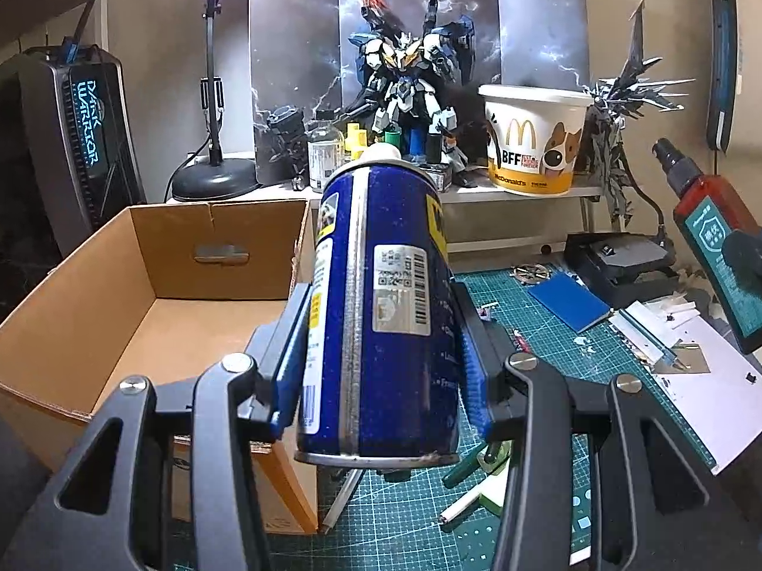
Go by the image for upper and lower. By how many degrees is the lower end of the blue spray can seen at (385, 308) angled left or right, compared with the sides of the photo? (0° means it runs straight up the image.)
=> Left by 1 deg
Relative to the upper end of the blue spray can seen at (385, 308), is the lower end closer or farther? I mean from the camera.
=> Closer
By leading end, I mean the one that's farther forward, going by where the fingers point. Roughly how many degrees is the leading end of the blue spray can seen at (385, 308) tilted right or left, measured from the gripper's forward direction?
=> Right by 2 deg
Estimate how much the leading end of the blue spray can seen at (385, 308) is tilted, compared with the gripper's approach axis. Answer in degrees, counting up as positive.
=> 35
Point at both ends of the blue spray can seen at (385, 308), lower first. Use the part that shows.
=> (380, 469) and (388, 144)
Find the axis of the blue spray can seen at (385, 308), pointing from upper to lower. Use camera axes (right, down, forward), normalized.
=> (-0.03, 0.89, -0.45)
